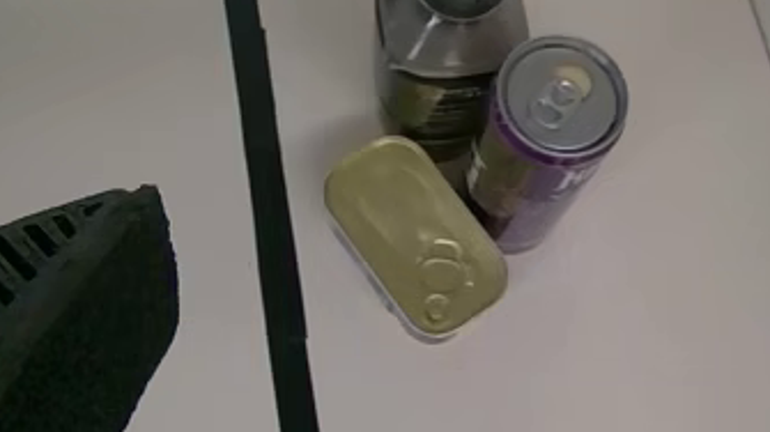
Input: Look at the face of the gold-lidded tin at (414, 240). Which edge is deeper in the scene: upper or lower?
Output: upper
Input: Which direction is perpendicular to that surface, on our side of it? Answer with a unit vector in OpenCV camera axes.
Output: (0.01, -0.26, -0.97)
